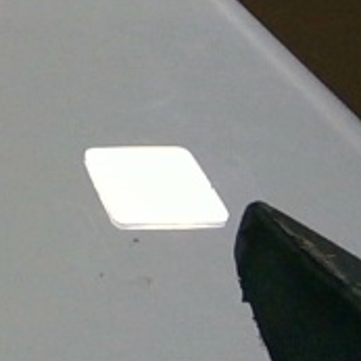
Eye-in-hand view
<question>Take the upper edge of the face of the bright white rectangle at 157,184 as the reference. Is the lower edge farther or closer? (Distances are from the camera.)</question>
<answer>closer</answer>
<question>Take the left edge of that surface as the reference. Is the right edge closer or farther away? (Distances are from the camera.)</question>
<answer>farther away</answer>
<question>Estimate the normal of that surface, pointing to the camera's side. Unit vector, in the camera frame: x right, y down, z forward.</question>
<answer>[0.23, -0.78, -0.58]</answer>
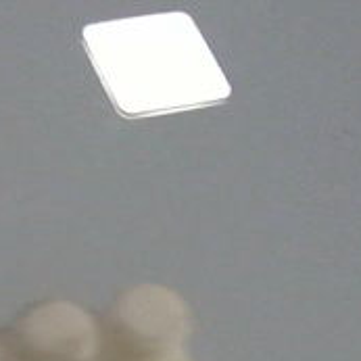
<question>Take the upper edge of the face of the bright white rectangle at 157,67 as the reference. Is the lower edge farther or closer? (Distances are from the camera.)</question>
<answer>closer</answer>
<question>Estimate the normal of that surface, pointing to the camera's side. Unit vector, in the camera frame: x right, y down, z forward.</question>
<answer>[0.26, -0.72, -0.64]</answer>
